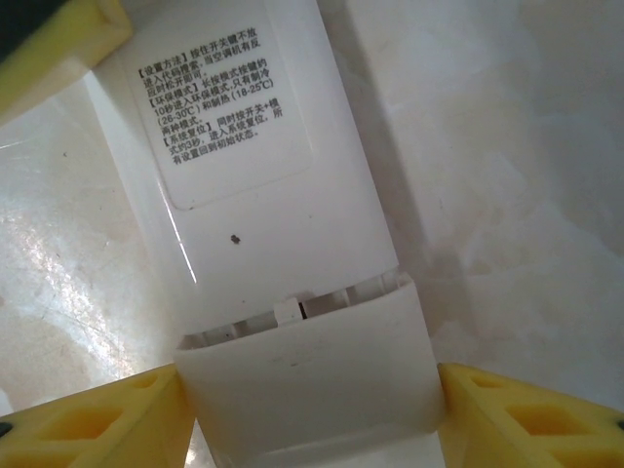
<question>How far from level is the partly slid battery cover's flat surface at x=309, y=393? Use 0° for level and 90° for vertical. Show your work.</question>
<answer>Normal (right, down, forward): (0.01, 0.11, -0.99)
Up: (0.03, 0.09, -1.00)
Result: 2 deg</answer>
